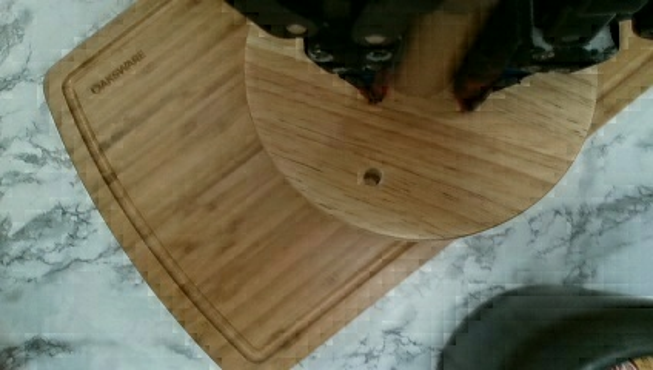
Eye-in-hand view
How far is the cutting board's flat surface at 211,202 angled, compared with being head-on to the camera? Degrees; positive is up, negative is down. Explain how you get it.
Normal (right, down, forward): (-0.11, -0.14, -0.98)
Result: 6
